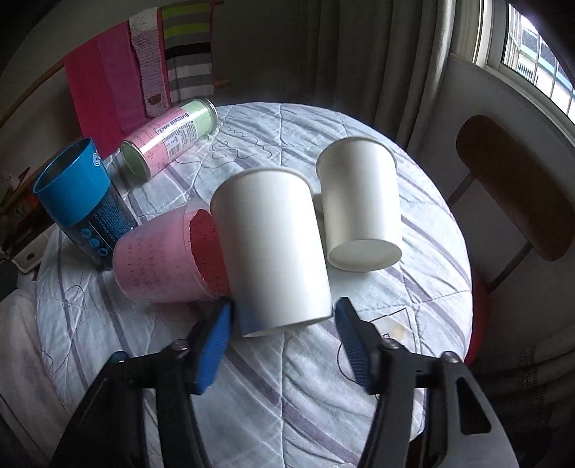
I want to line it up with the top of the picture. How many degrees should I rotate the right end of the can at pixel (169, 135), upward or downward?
Turn it down by 35°
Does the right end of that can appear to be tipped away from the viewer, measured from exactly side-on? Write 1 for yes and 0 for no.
1
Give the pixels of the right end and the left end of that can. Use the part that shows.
(214, 106) and (127, 168)
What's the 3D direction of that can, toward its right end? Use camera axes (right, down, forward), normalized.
x=0.48, y=-0.71, z=0.51
